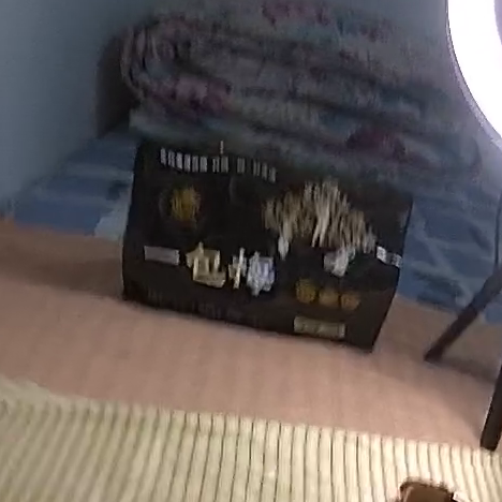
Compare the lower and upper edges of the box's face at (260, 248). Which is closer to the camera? The upper edge
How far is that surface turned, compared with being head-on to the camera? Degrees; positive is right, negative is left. 2
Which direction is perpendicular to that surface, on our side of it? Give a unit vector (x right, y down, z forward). (0.02, 0.18, -0.98)
